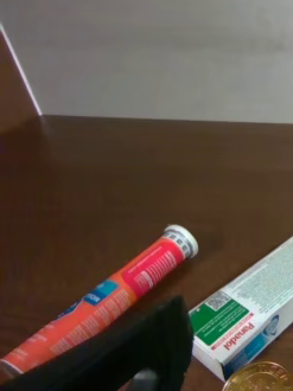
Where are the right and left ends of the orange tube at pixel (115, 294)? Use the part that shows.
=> (190, 233) and (13, 376)
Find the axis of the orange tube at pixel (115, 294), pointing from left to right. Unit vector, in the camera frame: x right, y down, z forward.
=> x=0.71, y=-0.51, z=0.49
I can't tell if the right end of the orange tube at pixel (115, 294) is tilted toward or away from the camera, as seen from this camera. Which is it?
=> away from the camera
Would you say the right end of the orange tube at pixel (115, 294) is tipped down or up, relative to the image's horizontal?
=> up
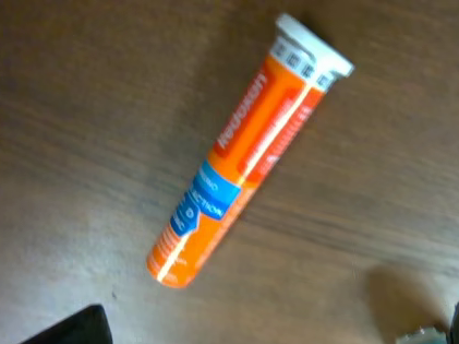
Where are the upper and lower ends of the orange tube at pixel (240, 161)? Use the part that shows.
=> (322, 40) and (160, 282)
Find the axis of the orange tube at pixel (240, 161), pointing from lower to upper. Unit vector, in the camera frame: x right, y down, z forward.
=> x=0.50, y=-0.75, z=-0.43
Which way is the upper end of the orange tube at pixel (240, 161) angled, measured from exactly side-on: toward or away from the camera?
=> toward the camera
